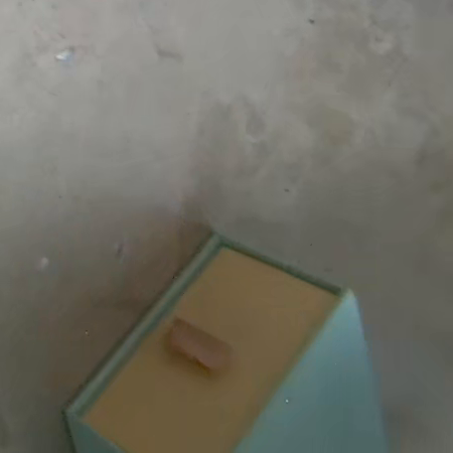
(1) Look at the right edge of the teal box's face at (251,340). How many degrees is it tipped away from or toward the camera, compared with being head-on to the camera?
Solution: Toward the camera by 3°.
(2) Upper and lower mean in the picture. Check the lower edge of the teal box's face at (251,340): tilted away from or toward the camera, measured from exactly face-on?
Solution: Toward the camera.
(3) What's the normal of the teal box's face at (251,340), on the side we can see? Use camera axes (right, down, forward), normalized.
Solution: [-0.06, -0.74, -0.67]
